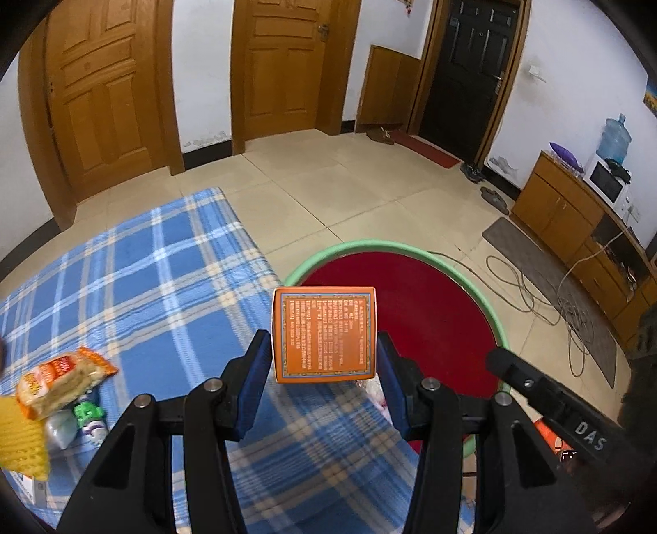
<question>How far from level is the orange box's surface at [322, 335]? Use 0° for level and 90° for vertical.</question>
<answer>31 degrees</answer>
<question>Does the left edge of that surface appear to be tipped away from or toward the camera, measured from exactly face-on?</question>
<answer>toward</answer>
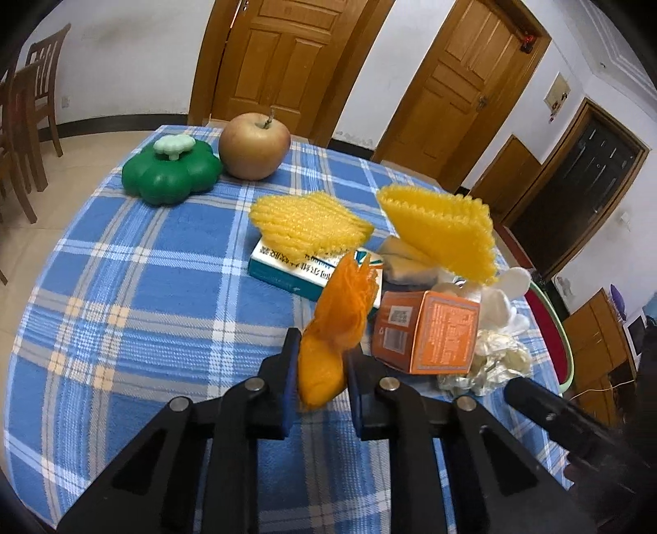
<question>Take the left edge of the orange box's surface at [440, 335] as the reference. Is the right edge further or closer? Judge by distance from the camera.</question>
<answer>further</answer>
